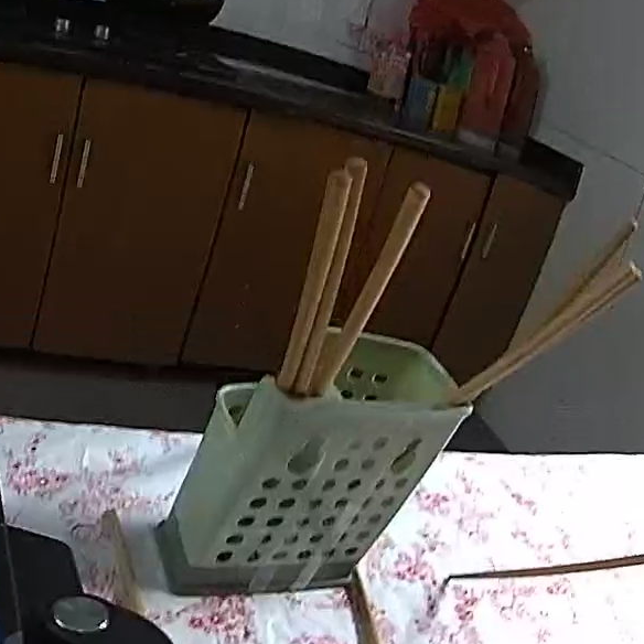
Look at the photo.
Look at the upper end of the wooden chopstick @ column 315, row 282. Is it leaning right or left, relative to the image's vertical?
right
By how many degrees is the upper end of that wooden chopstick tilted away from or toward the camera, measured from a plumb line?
toward the camera by 28 deg
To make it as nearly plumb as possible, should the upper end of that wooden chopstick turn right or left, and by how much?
turn it right by 5 deg
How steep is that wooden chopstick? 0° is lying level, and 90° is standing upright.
62 deg
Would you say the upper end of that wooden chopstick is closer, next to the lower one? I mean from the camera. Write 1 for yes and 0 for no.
1
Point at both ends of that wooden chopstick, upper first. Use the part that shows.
column 341, row 170 and column 282, row 392
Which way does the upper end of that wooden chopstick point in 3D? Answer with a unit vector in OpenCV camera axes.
[0.21, -0.62, -0.75]
